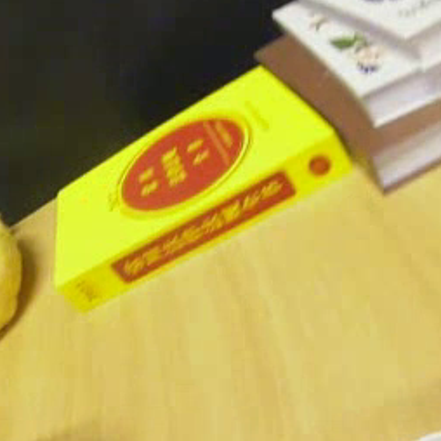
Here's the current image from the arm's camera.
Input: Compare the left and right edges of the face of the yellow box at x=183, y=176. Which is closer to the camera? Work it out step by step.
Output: Normal (right, down, forward): [-0.47, -0.68, -0.57]
Result: The right edge
